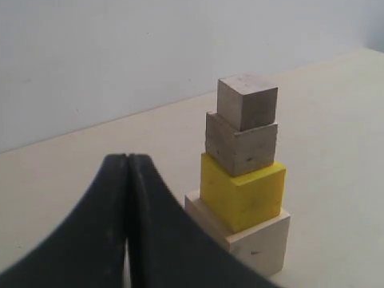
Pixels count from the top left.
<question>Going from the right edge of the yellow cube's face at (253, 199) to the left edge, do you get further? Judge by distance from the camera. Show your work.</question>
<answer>Normal (right, down, forward): x=0.52, y=0.48, z=-0.71
Result: No</answer>
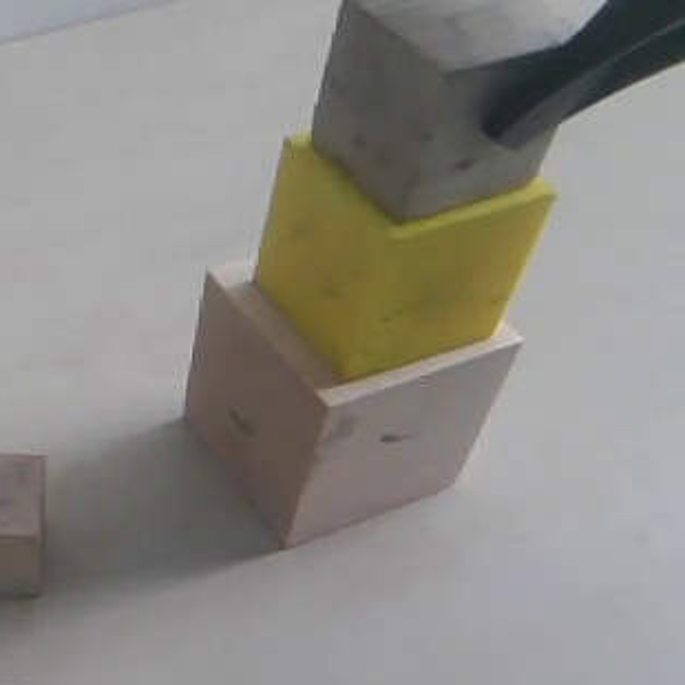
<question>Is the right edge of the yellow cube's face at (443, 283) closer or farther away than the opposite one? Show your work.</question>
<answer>Normal (right, down, forward): x=0.54, y=0.63, z=-0.55
Result: Farther away</answer>
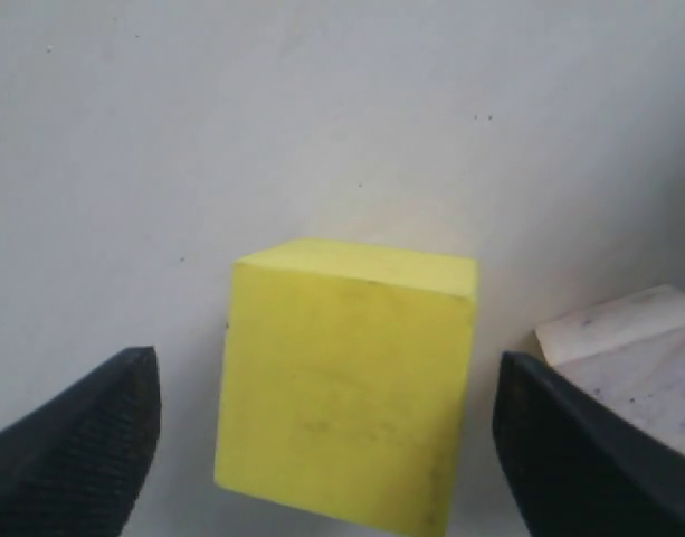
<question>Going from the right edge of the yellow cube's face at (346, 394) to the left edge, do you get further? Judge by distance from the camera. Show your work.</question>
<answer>Normal (right, down, forward): x=-0.23, y=0.15, z=-0.96
Result: Yes</answer>
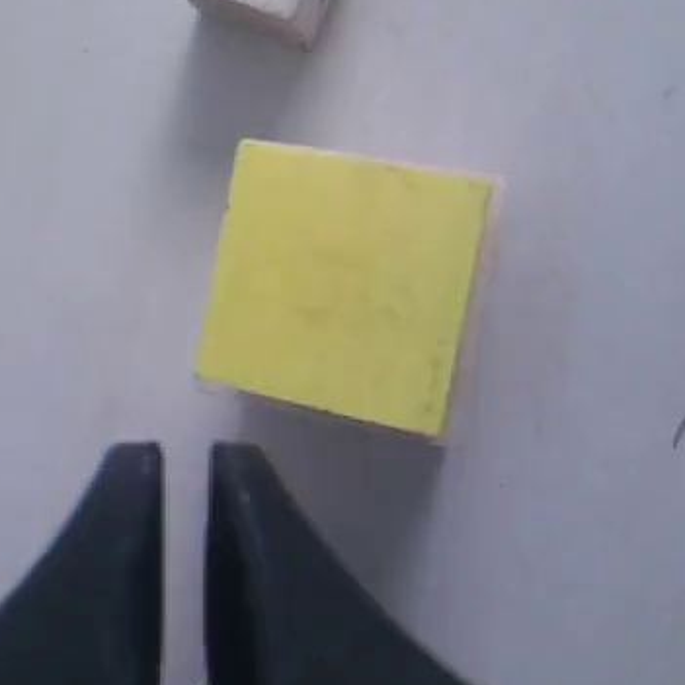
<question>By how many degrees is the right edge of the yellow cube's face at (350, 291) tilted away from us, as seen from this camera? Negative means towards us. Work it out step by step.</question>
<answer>Normal (right, down, forward): x=-0.09, y=0.07, z=-0.99
Result: -5</answer>
